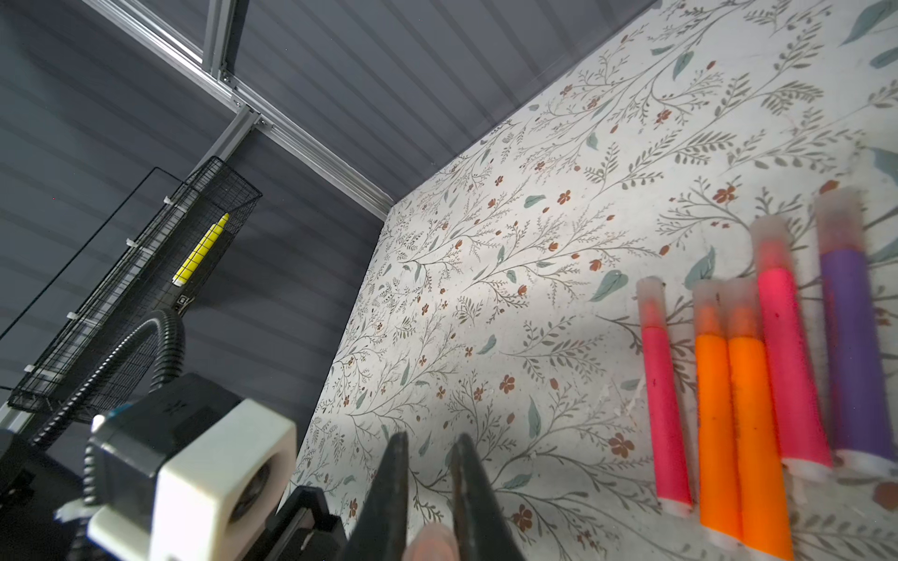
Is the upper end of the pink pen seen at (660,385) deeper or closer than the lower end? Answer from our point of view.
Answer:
deeper
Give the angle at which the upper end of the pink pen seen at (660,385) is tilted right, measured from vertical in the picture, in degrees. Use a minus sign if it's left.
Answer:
-7
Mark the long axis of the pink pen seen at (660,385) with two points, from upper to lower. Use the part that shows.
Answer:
(647,277) and (676,515)
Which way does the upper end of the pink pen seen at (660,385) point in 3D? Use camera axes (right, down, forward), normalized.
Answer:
x=0.21, y=-0.84, z=0.50
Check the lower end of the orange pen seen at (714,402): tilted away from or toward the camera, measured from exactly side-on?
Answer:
toward
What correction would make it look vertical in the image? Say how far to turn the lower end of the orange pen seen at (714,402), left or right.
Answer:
turn it left by 4°
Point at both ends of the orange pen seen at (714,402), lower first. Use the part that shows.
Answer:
(724,549) and (707,280)
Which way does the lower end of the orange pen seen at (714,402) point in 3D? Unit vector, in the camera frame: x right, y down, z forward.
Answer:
x=-0.27, y=0.87, z=-0.40
